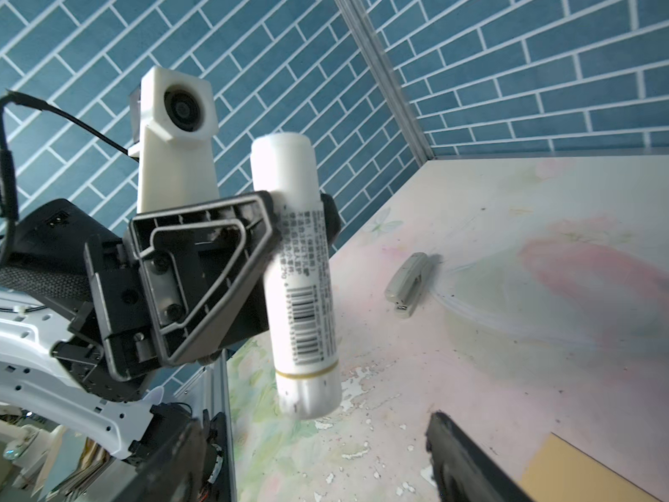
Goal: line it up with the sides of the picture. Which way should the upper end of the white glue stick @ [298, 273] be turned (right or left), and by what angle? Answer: turn it right by 3°
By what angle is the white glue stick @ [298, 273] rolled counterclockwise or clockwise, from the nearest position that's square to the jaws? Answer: counterclockwise by 3°
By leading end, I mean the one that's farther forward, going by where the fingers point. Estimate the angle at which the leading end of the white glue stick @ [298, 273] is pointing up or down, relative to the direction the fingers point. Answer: up by 68°
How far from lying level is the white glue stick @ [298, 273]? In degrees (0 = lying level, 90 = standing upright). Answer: 48°
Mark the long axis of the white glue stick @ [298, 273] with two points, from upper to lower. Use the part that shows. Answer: [290, 132] and [307, 419]
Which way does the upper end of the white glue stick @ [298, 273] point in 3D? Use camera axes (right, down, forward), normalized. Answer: (-0.05, -1.00, -0.04)
